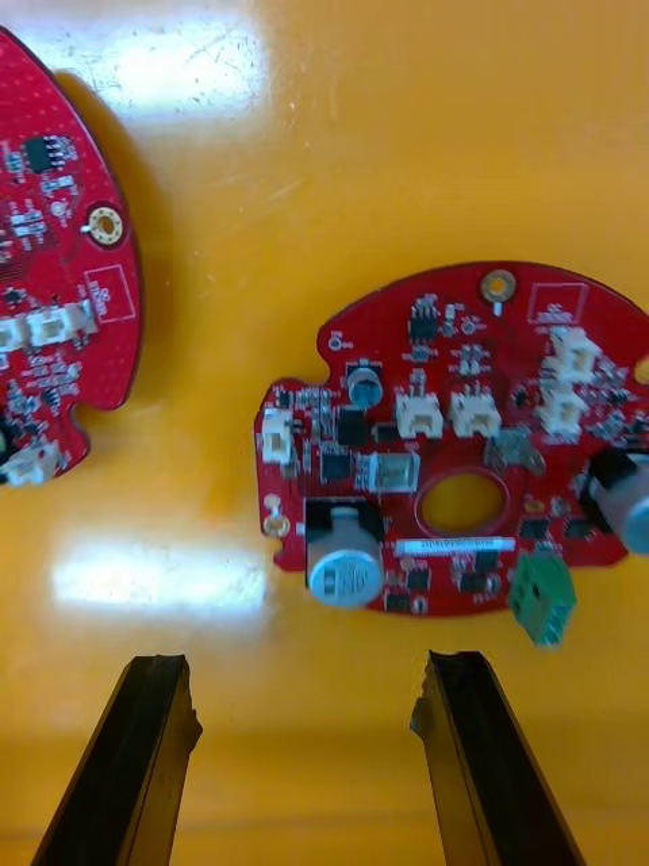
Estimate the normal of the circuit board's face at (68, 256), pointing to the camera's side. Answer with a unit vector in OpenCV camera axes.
x=-0.05, y=0.37, z=-0.93
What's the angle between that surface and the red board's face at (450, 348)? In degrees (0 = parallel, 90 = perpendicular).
11°
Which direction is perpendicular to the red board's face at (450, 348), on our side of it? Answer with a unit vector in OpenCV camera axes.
x=0.04, y=0.52, z=-0.86
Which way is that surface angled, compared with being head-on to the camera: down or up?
down
